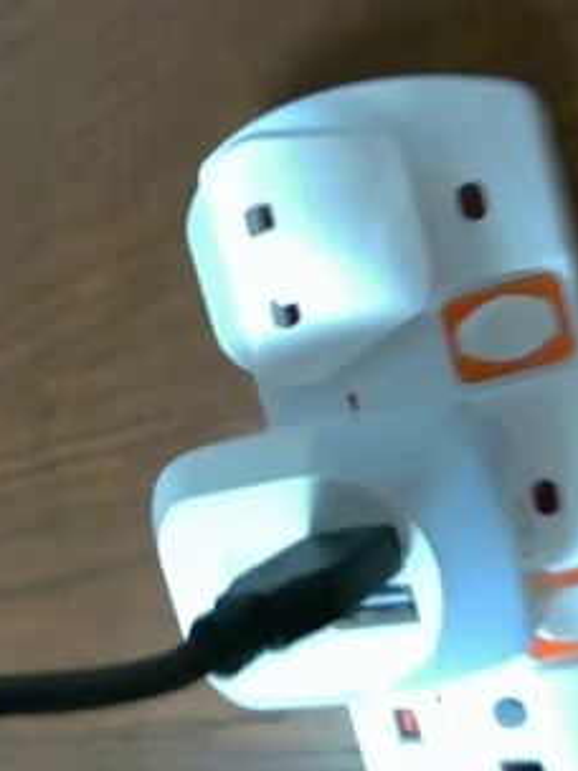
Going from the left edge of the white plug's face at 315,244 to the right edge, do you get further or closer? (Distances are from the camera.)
Closer

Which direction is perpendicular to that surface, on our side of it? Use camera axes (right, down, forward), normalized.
[-0.53, 0.18, -0.83]

